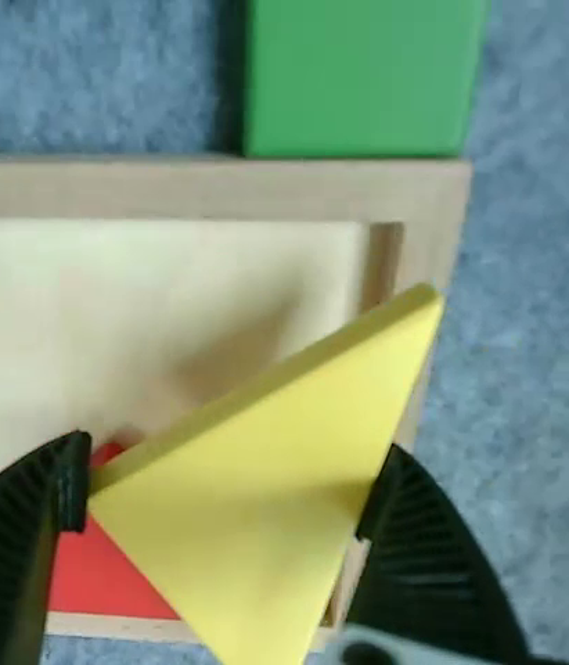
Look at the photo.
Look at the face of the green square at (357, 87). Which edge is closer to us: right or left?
the left edge
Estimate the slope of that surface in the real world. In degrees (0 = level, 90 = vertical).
2°
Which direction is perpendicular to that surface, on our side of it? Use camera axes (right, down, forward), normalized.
[0.14, 0.47, -0.87]
